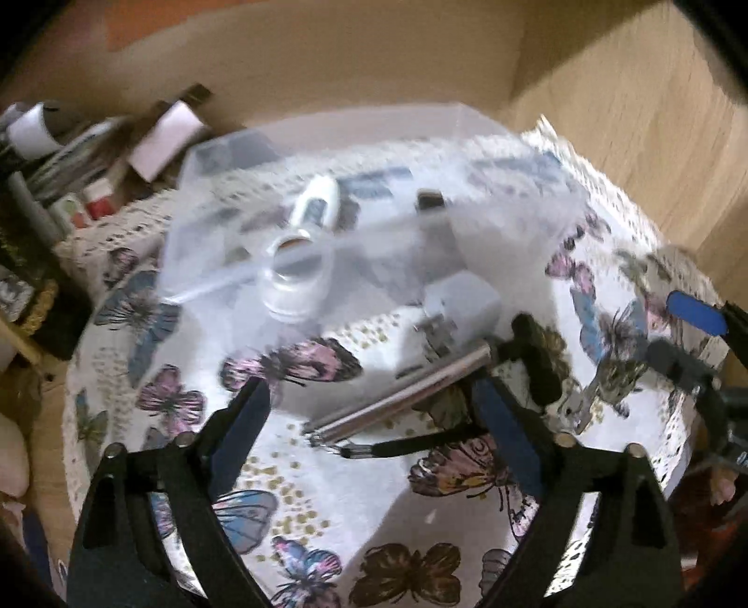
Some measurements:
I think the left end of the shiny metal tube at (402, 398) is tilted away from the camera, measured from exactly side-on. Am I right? No
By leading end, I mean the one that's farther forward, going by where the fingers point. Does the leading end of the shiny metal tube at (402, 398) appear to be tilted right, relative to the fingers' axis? Yes
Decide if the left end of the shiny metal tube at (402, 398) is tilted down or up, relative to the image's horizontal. Down
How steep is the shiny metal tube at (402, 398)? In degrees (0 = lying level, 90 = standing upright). 7°
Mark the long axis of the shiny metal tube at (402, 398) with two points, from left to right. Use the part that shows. (308, 441) and (492, 346)
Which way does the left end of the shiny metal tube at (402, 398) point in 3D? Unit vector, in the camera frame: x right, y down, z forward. [-0.89, 0.41, -0.18]
